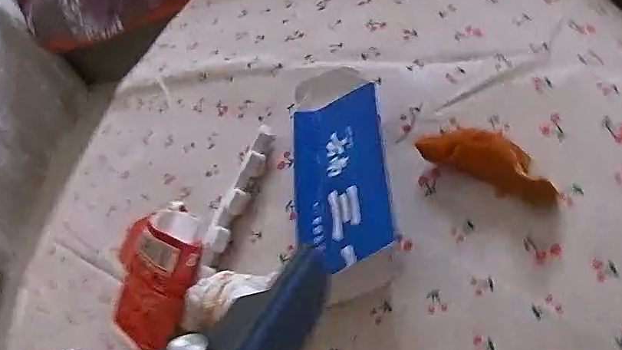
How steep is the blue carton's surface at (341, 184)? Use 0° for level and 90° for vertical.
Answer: 2°
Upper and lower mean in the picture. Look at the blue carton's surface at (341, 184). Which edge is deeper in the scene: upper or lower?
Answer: the upper edge
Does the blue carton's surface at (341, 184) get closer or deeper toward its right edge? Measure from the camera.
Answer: closer
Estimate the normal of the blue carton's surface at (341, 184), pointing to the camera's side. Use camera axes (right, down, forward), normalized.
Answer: (-0.57, -0.45, -0.69)
